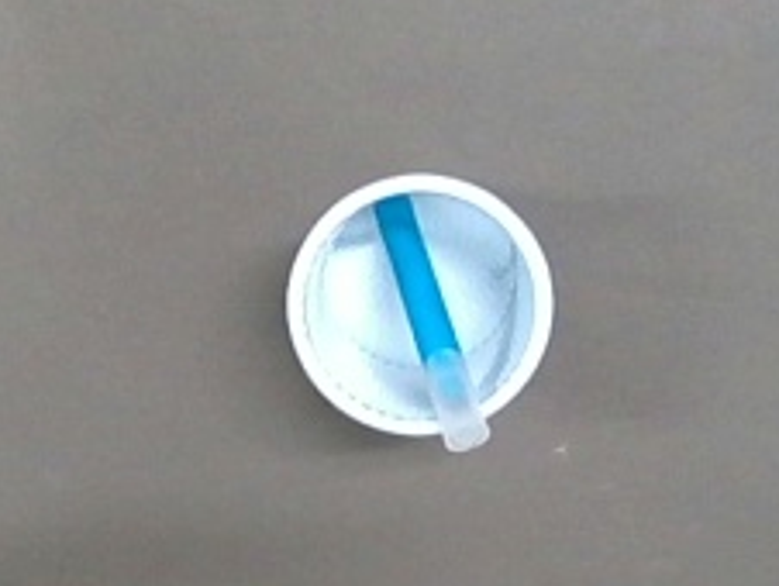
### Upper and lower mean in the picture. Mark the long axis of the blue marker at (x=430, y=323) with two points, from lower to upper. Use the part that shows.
(x=470, y=448) and (x=390, y=197)

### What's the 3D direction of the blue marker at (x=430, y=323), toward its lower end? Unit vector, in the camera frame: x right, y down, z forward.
(0.22, 0.73, -0.65)

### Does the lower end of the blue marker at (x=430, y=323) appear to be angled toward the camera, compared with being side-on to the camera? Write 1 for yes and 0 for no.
1

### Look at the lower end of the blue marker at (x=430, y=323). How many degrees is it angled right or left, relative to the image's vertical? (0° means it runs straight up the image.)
right by 18 degrees

